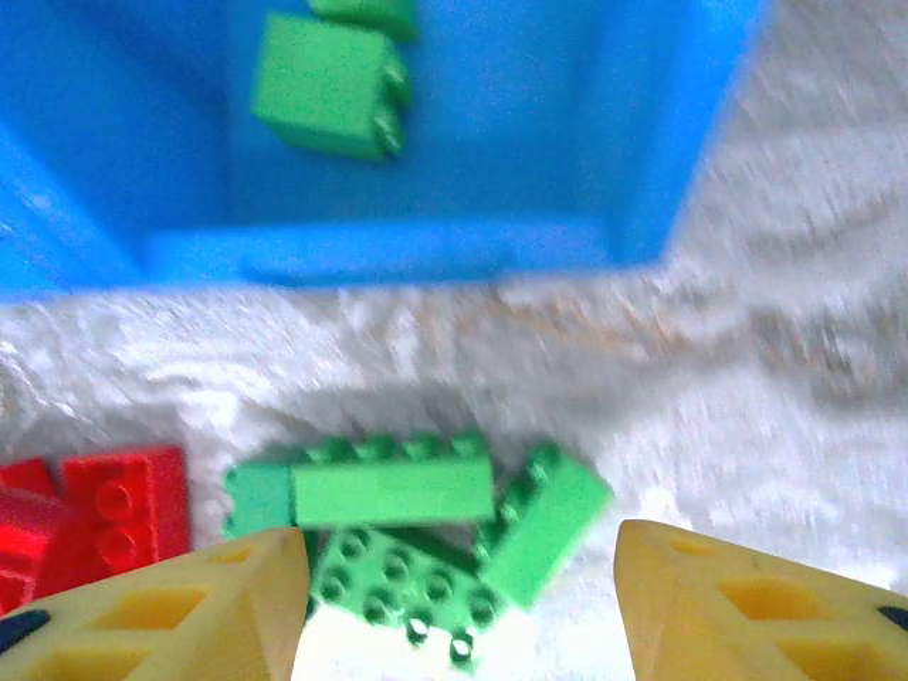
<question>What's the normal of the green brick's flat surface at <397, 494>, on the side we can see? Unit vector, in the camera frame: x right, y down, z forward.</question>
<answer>x=-0.05, y=0.00, z=-1.00</answer>
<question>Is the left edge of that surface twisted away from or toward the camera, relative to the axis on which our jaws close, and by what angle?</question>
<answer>Away from the camera by 2°</answer>
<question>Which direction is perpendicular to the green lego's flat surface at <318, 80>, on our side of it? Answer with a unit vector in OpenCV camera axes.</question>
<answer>x=-0.03, y=0.09, z=-1.00</answer>
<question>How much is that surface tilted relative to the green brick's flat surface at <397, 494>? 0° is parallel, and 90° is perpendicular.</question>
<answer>5°</answer>
